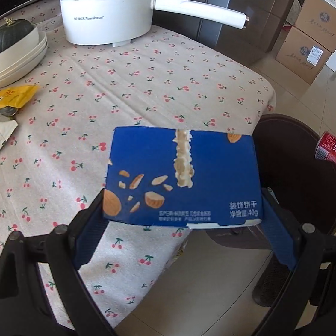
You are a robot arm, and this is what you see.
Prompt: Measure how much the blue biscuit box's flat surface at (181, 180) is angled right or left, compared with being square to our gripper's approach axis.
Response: 5 deg right

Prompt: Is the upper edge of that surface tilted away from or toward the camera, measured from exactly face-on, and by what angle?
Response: 15 deg away from the camera

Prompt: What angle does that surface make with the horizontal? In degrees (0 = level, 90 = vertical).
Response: 9 deg

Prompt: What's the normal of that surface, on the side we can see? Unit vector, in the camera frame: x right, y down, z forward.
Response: x=0.00, y=-0.32, z=-0.95

